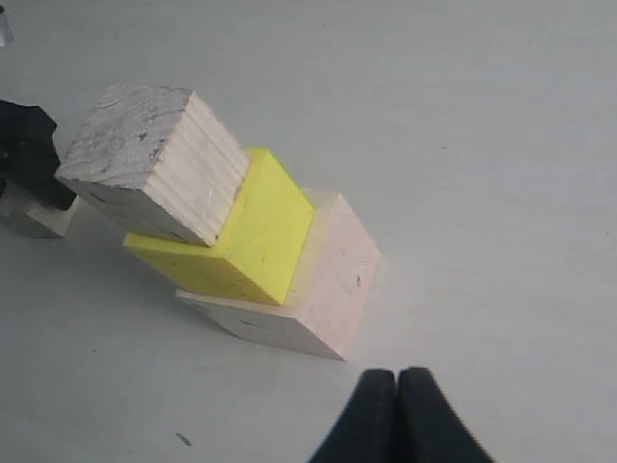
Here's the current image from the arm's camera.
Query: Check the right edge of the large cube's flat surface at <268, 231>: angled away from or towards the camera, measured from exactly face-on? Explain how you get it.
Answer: Normal (right, down, forward): x=0.86, y=0.12, z=-0.50
Result: away
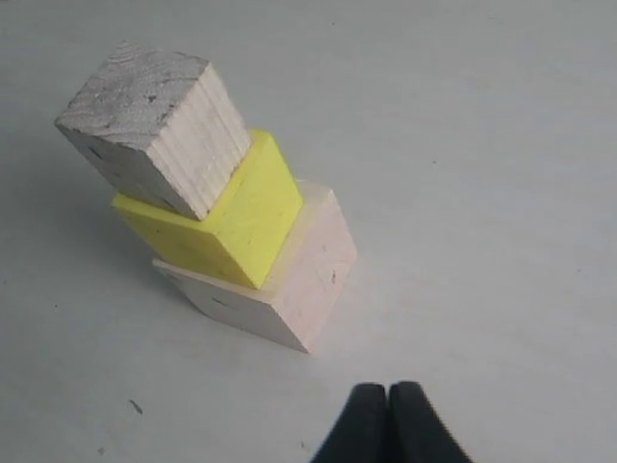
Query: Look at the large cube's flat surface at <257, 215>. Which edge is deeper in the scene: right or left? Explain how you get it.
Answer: Normal (right, down, forward): x=0.86, y=0.25, z=-0.44
Result: right
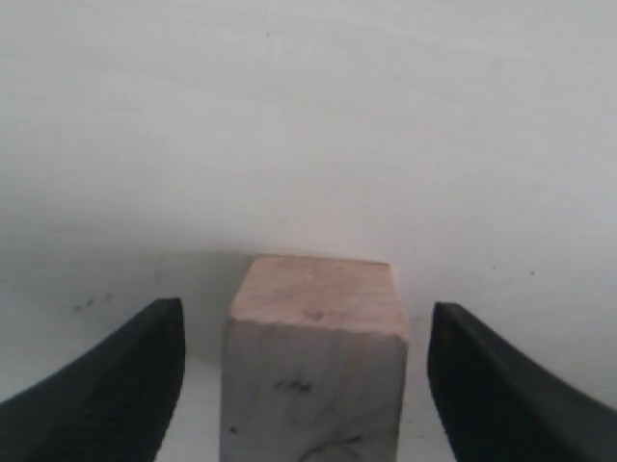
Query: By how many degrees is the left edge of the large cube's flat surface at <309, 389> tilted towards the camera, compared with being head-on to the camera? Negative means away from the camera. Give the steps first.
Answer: Normal (right, down, forward): x=-0.10, y=0.27, z=-0.96
Result: -6
